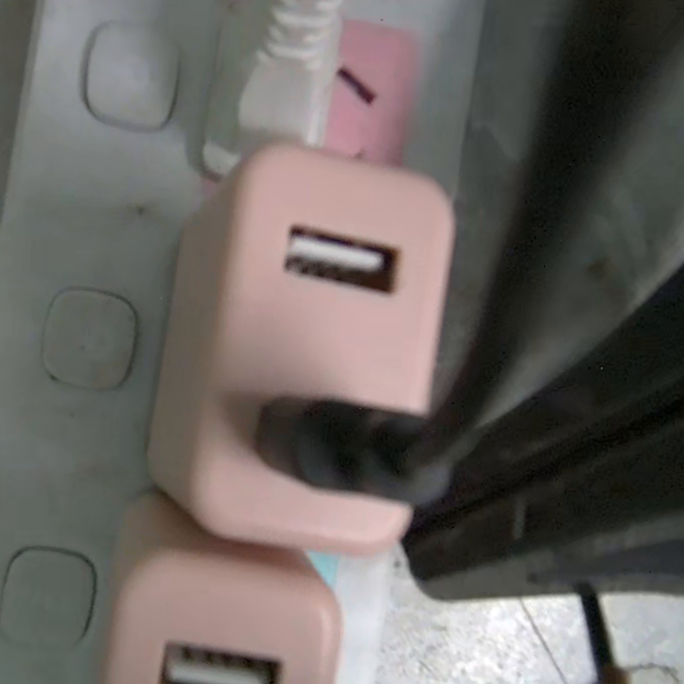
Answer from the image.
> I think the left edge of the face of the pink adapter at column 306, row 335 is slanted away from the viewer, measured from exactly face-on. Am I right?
Nope.
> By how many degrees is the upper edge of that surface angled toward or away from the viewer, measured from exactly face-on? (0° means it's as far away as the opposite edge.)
3° away.
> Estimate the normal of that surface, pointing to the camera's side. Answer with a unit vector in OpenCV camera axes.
x=0.25, y=-0.04, z=-0.97
